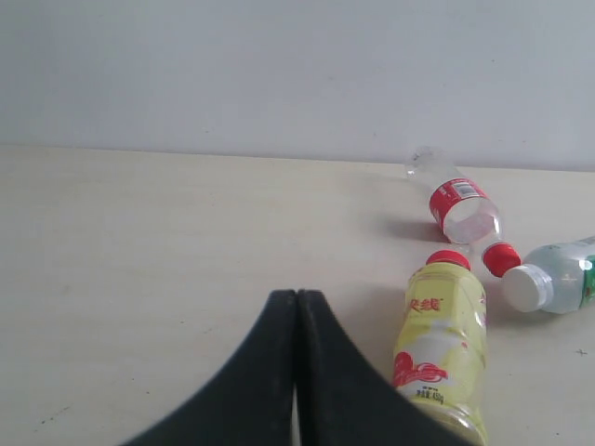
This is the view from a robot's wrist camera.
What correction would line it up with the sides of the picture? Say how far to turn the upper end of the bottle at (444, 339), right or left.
turn it 3 degrees left

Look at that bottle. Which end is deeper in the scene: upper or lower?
upper

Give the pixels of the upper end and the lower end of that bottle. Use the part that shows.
(448, 250) and (438, 437)

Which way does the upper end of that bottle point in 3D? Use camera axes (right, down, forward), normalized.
x=0.31, y=-0.49, z=0.82

